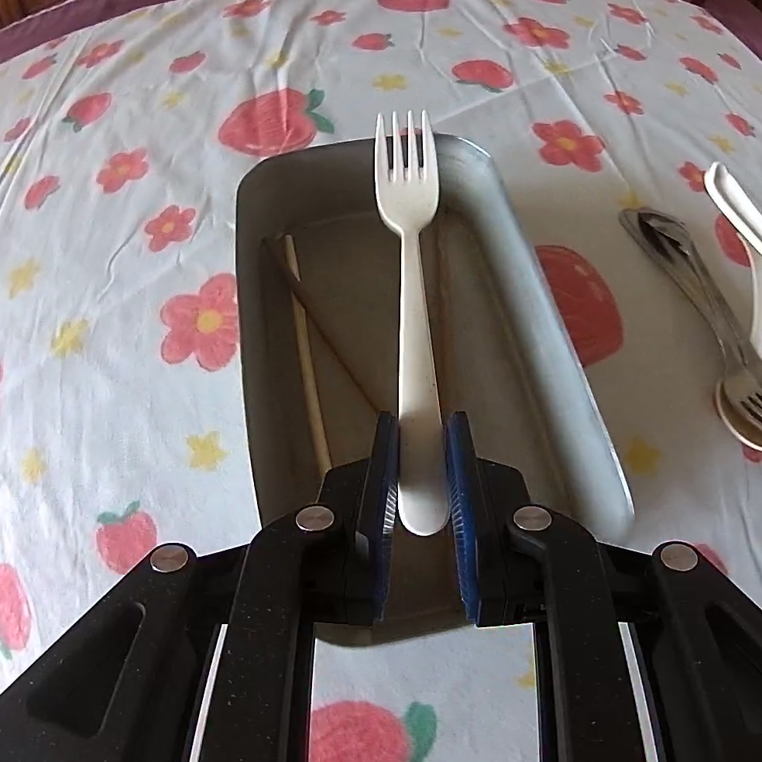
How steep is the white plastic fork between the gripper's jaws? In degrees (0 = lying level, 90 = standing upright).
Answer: 6°
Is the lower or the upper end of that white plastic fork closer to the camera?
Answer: The lower end
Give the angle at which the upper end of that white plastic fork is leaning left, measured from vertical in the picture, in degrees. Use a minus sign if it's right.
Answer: 3
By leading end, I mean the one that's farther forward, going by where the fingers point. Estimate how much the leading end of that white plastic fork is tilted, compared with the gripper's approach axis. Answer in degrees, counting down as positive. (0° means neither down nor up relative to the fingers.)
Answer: -38
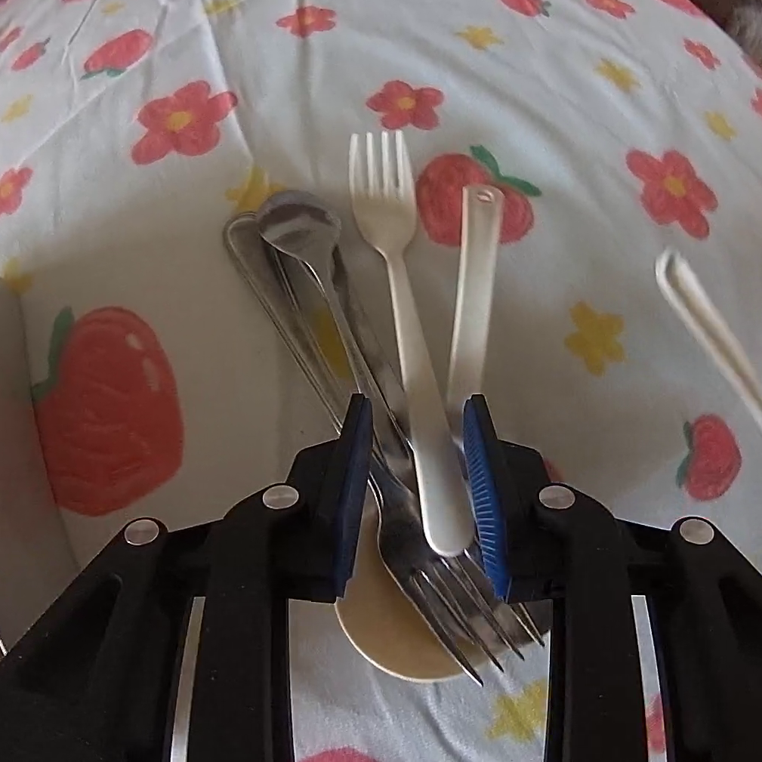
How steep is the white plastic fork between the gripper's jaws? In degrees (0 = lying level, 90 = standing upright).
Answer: 13°
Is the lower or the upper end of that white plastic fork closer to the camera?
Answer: The lower end
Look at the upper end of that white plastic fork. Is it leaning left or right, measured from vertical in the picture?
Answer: Left
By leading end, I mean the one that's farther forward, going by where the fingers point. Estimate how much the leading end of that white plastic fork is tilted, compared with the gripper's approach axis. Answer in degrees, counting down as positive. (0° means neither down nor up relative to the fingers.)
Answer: -38
